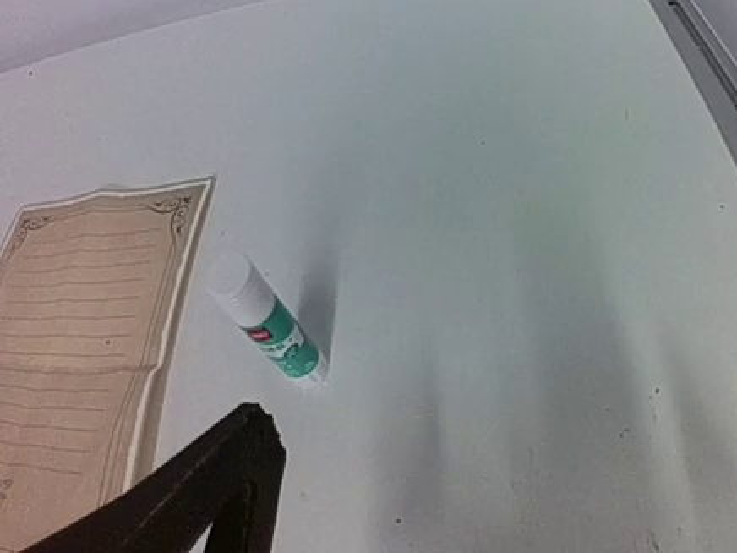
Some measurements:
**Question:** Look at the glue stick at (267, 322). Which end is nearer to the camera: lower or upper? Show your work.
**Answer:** Ends: lower (322, 381); upper (214, 261)
Axis, upper to lower (right, down, forward): [0.30, 0.54, 0.79]
Result: the upper end

